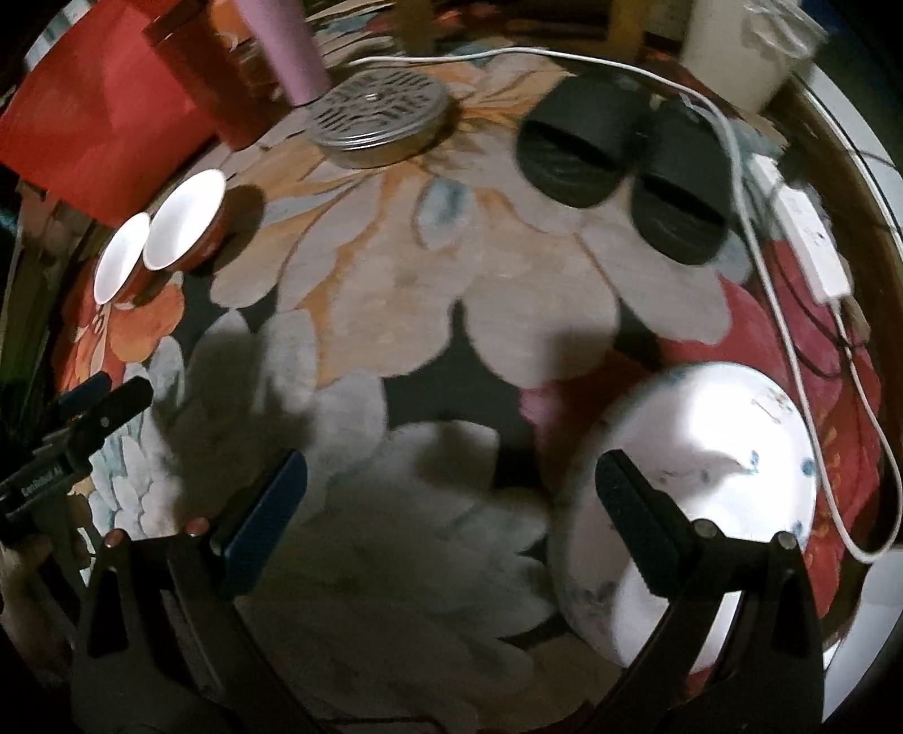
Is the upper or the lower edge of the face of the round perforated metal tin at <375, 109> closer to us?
lower
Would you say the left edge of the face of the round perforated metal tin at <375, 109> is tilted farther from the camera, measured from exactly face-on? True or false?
true
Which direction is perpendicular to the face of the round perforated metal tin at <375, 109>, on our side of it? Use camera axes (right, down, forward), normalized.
[-0.08, -0.24, -0.97]
